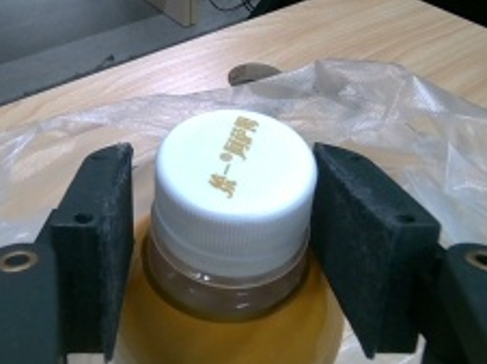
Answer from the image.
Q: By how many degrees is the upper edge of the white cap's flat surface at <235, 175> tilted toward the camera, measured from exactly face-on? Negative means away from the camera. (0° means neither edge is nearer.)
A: -40
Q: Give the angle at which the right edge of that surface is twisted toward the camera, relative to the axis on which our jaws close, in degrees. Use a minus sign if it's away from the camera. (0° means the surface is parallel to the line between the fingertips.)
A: -5
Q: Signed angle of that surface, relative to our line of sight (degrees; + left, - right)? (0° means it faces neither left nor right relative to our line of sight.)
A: -14
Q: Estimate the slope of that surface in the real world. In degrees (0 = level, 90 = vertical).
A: 7 degrees.
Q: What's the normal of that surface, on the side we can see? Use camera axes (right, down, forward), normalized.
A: [0.20, -0.62, -0.76]
